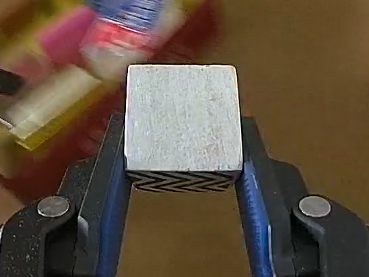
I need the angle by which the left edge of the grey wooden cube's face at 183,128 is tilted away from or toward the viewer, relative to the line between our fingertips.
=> 1° toward
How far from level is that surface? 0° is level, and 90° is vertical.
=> 22°
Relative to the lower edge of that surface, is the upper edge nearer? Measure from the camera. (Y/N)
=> N
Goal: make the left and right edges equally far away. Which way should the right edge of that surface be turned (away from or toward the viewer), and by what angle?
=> turn it 2° toward the viewer
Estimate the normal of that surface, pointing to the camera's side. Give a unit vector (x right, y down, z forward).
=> x=0.04, y=-0.30, z=-0.95
